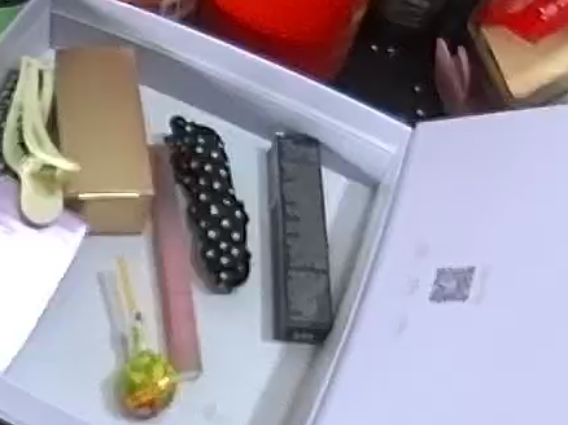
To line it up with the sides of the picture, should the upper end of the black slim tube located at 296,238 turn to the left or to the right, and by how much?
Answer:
turn it 3° right
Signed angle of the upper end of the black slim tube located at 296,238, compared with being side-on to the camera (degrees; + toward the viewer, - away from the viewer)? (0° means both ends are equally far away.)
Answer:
-32
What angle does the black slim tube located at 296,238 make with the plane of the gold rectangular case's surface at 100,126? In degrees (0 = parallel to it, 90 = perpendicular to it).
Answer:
0°
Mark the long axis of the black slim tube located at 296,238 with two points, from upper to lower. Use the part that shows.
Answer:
289,132 and 299,345
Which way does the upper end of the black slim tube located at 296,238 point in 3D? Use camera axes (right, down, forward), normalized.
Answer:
x=-0.04, y=-0.83, z=0.55
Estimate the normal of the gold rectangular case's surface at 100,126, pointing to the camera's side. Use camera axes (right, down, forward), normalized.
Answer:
x=0.27, y=-0.54, z=-0.80
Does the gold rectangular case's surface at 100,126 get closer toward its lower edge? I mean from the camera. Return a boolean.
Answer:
true
